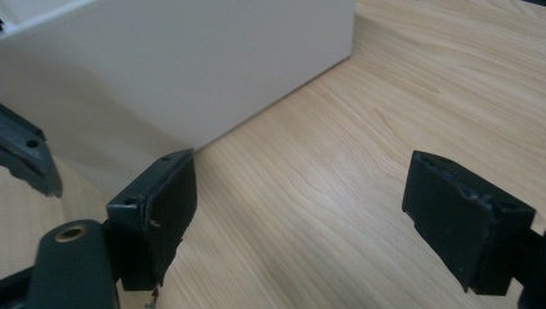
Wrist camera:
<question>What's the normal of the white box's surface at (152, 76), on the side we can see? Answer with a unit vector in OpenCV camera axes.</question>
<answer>(0.59, 0.60, -0.55)</answer>
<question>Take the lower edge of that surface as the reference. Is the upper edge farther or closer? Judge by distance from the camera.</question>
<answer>Closer.</answer>
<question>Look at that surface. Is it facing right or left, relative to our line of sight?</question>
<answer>Right.</answer>
